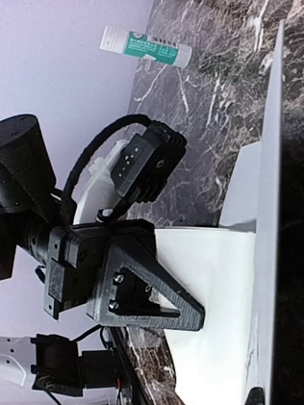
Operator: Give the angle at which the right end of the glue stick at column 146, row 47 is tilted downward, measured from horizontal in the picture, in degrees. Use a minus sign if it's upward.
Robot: 13
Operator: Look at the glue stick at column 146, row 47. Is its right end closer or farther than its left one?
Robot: farther
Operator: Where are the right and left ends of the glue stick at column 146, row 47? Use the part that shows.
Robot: column 190, row 59 and column 102, row 38
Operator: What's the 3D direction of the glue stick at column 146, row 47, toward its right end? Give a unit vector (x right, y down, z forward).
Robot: x=0.96, y=0.09, z=0.26
